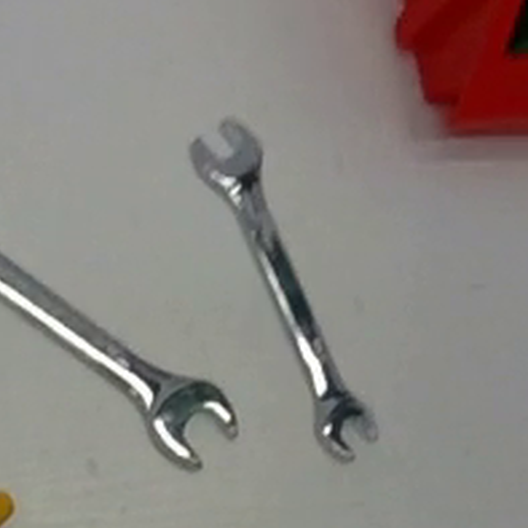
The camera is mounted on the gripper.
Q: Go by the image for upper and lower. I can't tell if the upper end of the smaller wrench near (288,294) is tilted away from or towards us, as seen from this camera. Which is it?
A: Away.
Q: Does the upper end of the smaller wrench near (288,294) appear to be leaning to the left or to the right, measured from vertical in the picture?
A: Left.
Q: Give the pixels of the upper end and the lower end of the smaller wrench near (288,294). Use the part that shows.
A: (214,125) and (358,457)
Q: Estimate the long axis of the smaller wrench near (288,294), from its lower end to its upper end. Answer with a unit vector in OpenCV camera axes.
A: [-0.41, -0.89, 0.23]
